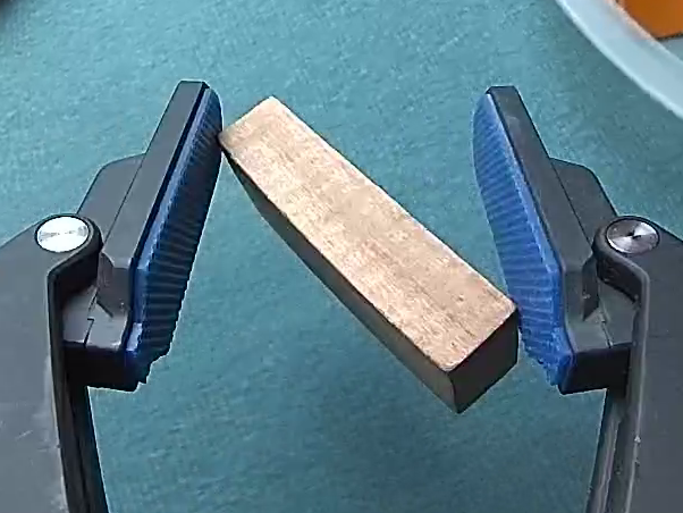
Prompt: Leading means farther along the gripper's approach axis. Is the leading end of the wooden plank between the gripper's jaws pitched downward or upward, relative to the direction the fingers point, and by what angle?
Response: 10 deg up

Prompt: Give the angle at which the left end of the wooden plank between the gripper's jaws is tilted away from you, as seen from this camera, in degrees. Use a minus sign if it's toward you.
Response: 29

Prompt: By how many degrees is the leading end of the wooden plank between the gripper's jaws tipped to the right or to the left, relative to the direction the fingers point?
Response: 37 deg left

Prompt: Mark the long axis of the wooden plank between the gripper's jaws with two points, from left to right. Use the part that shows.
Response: x=237, y=118 and x=505, y=372

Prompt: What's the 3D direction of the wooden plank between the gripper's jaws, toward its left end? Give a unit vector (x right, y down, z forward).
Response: (-0.61, -0.64, 0.48)

